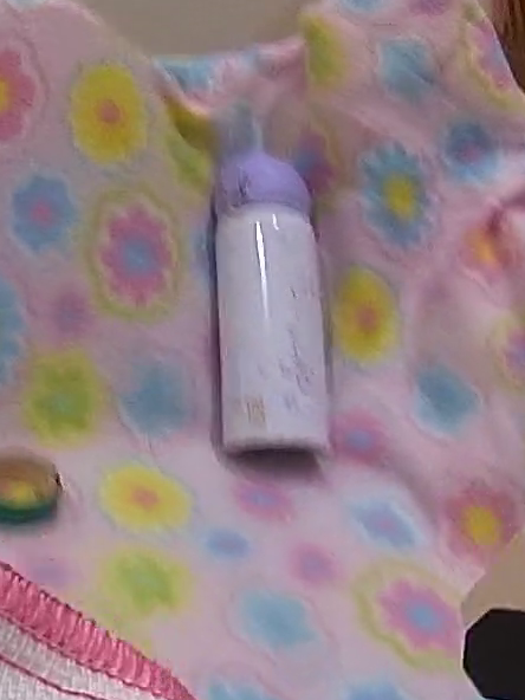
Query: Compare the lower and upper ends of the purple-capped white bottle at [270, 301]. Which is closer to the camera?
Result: Lower.
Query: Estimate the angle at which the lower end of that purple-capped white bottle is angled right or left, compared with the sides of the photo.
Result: Right by 5°.
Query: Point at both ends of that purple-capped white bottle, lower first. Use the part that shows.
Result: [279, 453] and [255, 149]
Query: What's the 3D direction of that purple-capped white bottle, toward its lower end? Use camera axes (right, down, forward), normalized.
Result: (0.04, 0.95, -0.30)
